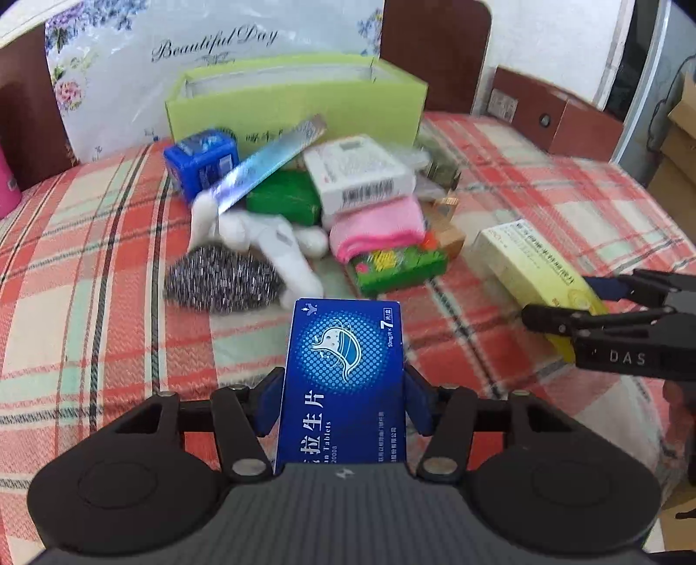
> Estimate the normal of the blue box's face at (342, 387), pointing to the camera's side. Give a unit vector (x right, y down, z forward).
(0.04, -0.61, -0.79)
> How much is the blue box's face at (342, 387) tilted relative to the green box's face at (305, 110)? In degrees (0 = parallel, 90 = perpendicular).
89 degrees
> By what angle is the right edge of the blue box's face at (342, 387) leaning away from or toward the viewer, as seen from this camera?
away from the viewer by 2 degrees
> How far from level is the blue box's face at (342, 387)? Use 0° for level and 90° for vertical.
3 degrees
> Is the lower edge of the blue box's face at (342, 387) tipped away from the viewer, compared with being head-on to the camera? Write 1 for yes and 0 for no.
0
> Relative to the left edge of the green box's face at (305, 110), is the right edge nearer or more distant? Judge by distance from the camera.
more distant
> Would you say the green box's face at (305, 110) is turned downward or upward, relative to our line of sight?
downward
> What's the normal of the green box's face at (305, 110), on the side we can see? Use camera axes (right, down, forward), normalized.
(0.32, 0.77, -0.56)
